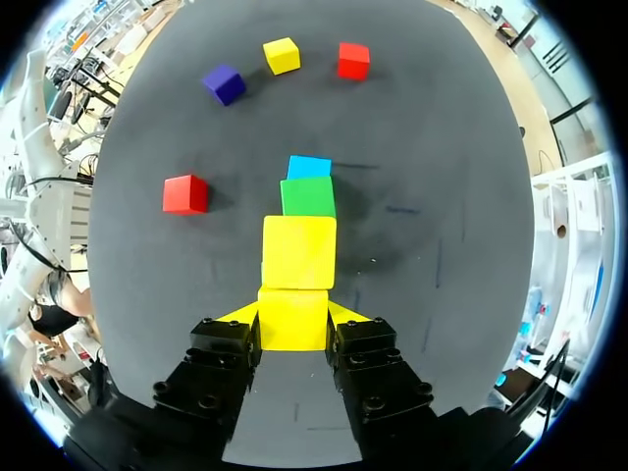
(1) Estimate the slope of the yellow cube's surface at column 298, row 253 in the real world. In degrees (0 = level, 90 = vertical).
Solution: 2°
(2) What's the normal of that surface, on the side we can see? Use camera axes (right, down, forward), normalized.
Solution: [0.04, 0.00, -1.00]
